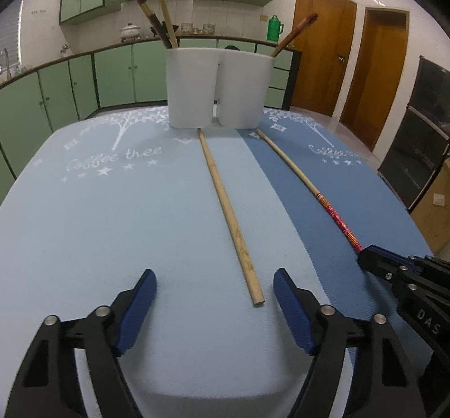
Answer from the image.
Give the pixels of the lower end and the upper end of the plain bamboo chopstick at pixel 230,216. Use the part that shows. 259,304 and 197,128
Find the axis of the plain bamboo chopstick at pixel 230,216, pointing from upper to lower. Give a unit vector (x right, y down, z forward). [0.25, 0.73, -0.64]
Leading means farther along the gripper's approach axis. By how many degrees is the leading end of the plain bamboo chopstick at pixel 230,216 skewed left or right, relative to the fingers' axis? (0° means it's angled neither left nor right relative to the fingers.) 15 deg left
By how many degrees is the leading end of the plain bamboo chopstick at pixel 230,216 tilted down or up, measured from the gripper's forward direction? 35 deg up
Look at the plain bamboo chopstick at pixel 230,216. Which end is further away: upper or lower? The upper end
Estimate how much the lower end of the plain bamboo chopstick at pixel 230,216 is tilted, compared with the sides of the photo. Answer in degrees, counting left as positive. -19
